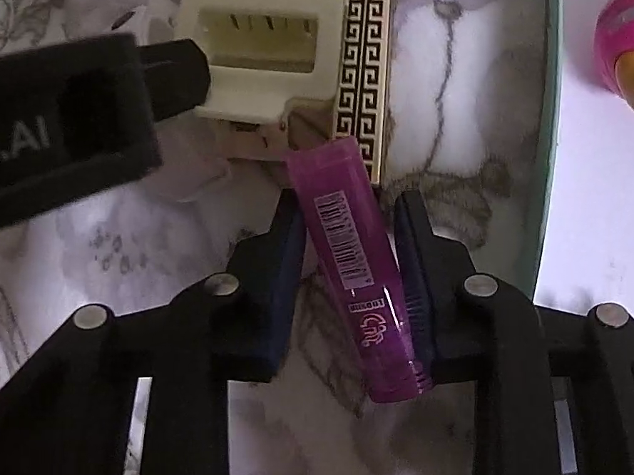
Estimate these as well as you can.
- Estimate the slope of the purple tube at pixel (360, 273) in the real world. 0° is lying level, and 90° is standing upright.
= 13°
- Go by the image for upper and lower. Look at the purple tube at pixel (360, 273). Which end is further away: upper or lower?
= lower
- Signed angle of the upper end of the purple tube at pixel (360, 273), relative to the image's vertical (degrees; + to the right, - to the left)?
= -19
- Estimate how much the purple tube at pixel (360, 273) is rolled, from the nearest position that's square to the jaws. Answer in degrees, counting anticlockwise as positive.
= 19
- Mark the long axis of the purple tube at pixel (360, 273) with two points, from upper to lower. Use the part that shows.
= (318, 144) and (405, 399)
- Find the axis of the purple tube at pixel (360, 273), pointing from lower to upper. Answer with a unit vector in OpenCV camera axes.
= x=-0.30, y=-0.94, z=-0.16
